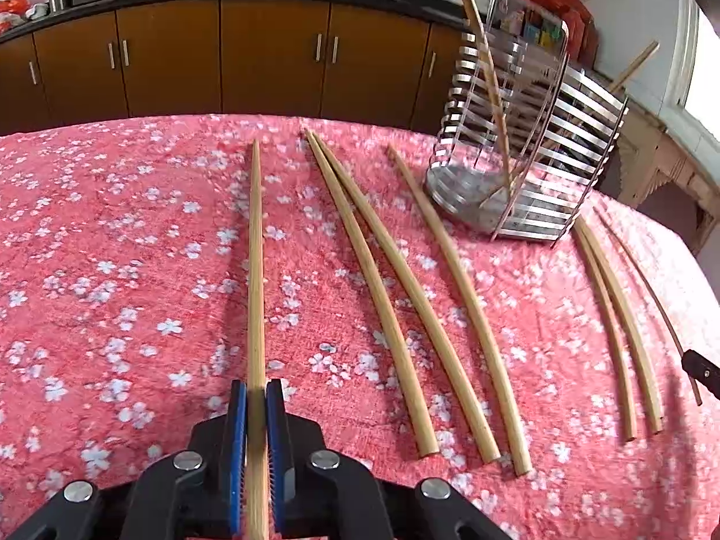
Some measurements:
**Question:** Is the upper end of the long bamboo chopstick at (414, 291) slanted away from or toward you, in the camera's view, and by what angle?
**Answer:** 40° away

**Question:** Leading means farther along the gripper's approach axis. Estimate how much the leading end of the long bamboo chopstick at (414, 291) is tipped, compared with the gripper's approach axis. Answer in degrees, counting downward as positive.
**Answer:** -36

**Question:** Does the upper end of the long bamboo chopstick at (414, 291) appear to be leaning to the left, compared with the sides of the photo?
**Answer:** yes

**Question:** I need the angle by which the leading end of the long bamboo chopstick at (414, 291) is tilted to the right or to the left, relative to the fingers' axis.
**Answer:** 13° left

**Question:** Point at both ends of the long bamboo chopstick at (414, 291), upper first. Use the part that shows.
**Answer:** (311, 133) and (492, 461)

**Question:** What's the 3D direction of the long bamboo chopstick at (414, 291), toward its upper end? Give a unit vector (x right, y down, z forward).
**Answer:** (-0.36, -0.71, 0.60)

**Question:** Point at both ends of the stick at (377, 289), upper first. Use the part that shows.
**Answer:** (306, 131) and (430, 454)

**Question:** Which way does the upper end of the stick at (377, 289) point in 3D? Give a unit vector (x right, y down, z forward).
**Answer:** (-0.28, -0.73, 0.63)

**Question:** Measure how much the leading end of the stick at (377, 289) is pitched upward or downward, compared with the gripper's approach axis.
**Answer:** 37° up

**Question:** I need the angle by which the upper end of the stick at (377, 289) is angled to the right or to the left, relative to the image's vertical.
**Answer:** 21° left

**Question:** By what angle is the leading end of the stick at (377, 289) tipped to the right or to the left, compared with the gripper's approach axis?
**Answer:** 7° left

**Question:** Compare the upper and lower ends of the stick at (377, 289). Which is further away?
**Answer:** upper

